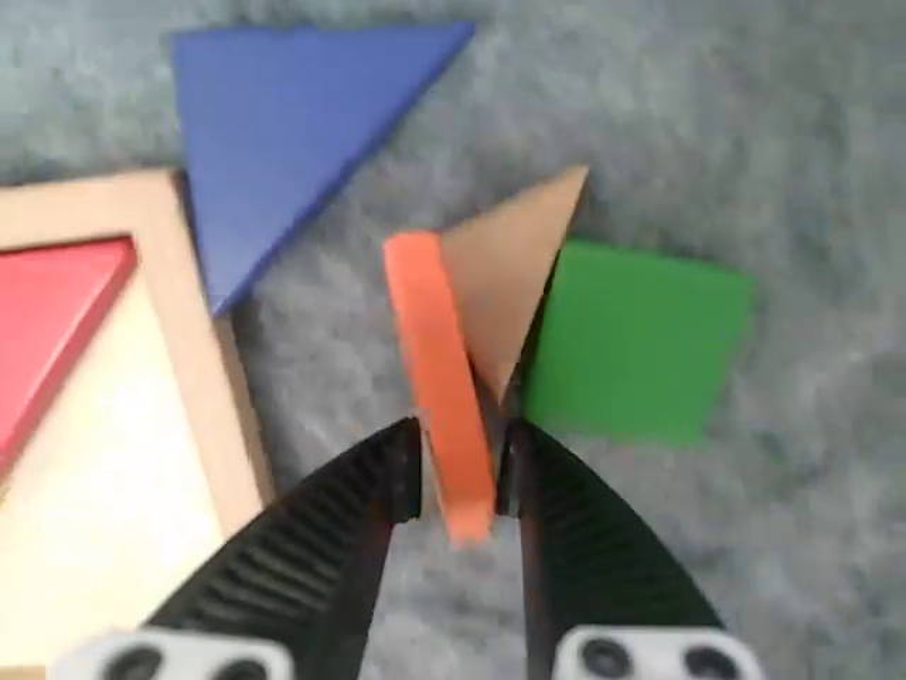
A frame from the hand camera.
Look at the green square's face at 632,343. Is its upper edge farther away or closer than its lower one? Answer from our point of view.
Closer.
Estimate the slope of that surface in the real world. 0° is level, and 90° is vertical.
2°.
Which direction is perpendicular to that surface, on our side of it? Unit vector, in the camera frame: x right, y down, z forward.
[-0.03, 0.29, -0.96]
